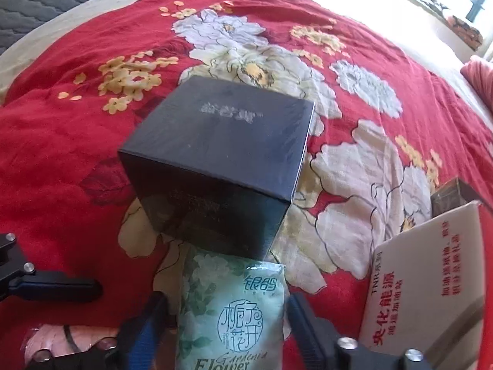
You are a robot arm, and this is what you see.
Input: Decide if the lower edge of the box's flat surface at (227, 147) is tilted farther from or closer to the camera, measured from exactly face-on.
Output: closer to the camera
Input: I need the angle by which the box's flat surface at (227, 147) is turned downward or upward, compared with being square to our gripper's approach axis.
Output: upward by 40 deg
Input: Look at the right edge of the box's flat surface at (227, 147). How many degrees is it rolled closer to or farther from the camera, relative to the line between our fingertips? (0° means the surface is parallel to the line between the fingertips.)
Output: farther from the camera by 1 deg
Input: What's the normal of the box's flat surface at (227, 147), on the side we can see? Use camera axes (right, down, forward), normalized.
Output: [0.08, -0.59, -0.80]
